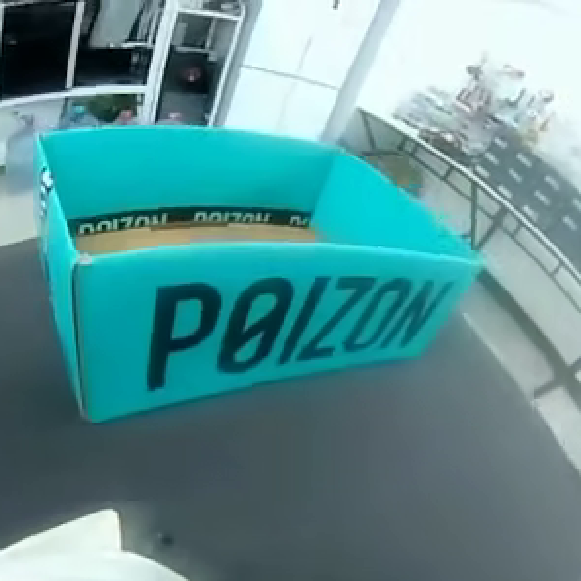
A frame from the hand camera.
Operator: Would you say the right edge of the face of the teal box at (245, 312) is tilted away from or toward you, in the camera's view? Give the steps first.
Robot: Normal (right, down, forward): (0.47, 0.61, -0.63)
Result: away from me
